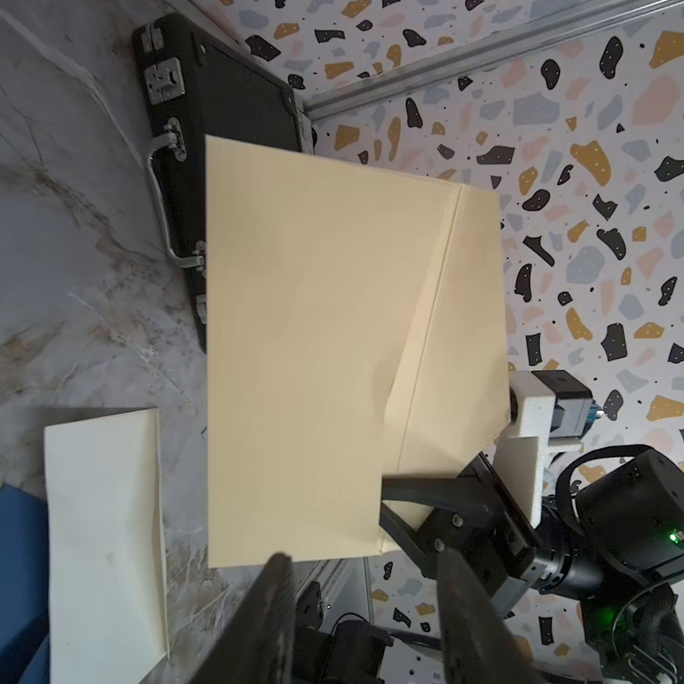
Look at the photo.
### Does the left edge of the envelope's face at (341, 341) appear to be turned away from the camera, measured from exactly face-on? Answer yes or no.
No

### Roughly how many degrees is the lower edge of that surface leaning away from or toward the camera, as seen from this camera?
18° away

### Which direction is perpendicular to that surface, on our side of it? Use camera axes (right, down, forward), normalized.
[0.15, 0.31, -0.94]

